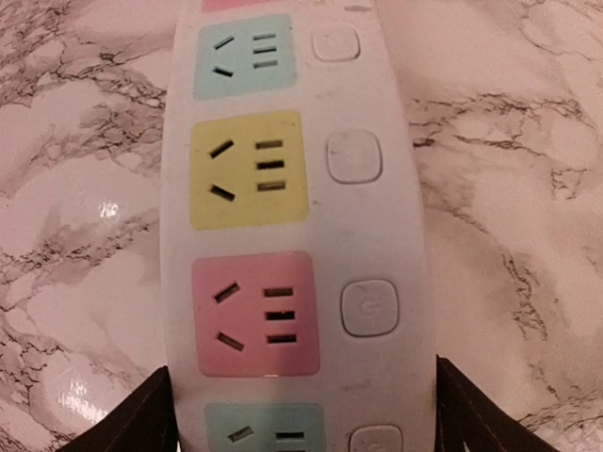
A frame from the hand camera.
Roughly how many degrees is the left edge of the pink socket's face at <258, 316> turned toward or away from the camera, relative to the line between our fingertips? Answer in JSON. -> {"direction": "away", "degrees": 6}
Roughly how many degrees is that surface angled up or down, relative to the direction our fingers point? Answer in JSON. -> {"direction": "up", "degrees": 35}
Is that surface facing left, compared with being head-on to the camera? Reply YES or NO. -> YES
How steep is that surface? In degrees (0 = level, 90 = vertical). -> 1°
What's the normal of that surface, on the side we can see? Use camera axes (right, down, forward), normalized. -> (-0.08, -0.15, -0.98)
